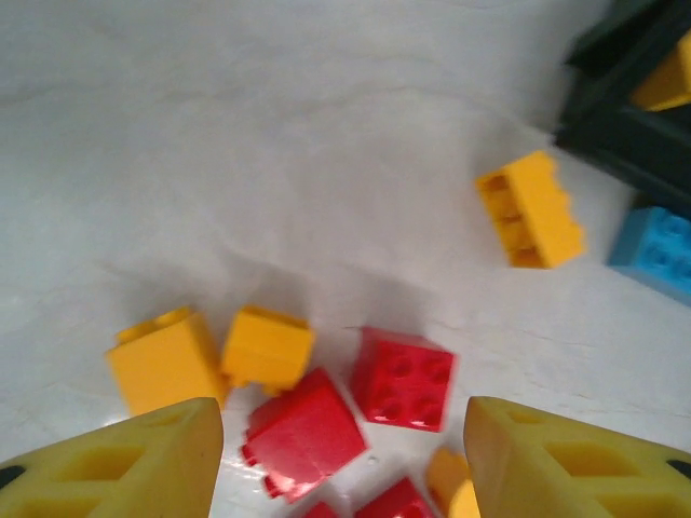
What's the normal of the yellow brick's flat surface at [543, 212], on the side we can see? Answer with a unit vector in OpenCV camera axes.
x=0.13, y=0.01, z=-0.99
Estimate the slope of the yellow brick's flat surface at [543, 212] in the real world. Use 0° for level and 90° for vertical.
1 degree
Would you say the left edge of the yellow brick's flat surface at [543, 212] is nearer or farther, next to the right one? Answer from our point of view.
nearer
